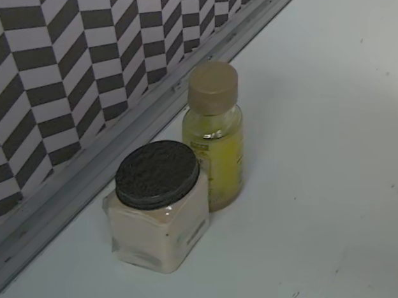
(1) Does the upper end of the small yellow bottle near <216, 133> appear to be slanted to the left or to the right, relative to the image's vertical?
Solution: left
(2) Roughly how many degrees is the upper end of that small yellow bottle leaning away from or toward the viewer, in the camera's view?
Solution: 51° toward
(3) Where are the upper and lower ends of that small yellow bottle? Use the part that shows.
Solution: <204, 62> and <229, 205>
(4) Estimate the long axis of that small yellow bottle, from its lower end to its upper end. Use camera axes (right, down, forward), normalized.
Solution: (-0.17, -0.61, -0.77)
